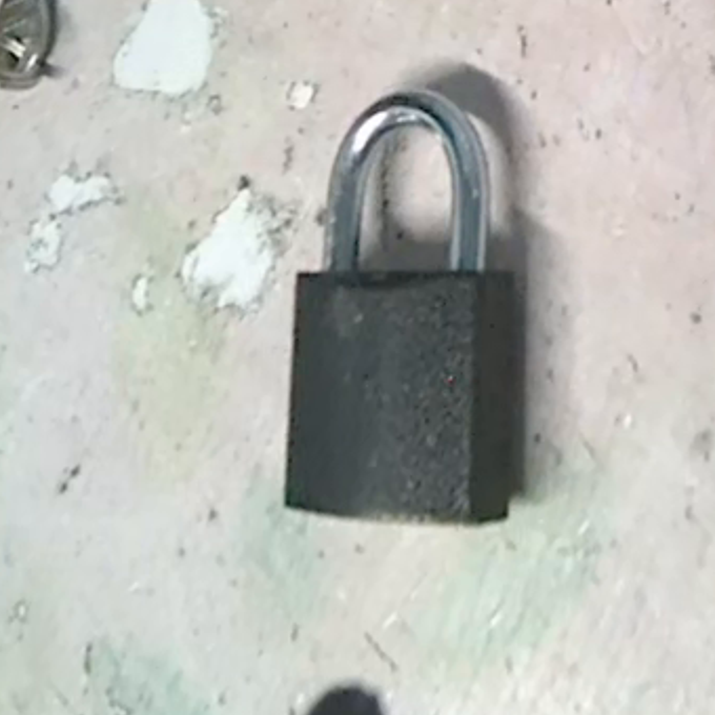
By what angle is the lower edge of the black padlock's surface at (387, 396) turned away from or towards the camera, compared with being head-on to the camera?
Away by 3 degrees

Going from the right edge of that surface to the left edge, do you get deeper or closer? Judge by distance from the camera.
Deeper

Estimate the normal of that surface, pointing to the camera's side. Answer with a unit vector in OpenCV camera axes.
x=-0.66, y=0.02, z=-0.75

